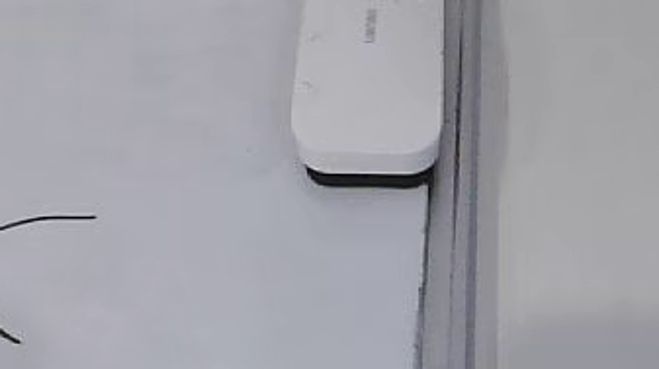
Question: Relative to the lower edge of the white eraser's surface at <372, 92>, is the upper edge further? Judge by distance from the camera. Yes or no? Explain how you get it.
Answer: Normal (right, down, forward): (-0.09, -0.70, -0.71)
Result: Yes.

